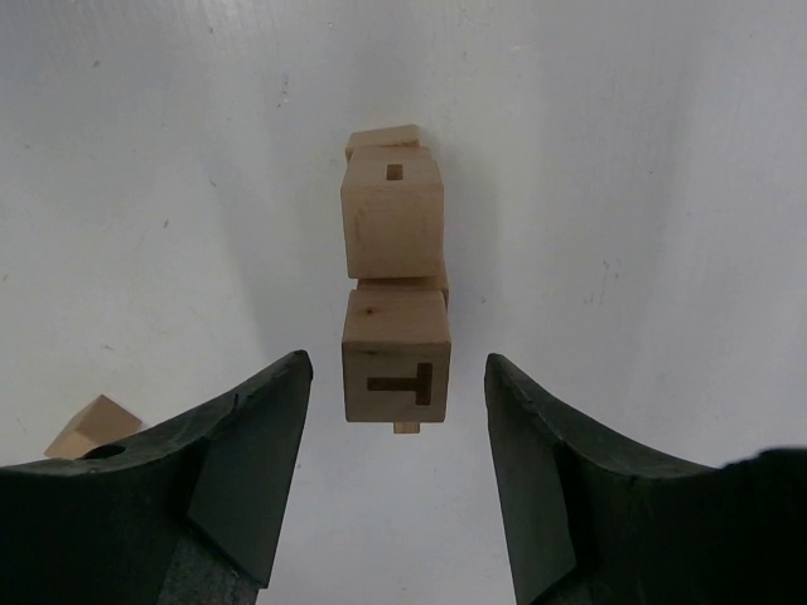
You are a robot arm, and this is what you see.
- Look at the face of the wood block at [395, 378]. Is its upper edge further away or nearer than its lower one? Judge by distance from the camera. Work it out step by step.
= Normal (right, down, forward): (0.01, 0.47, -0.88)
Result: nearer
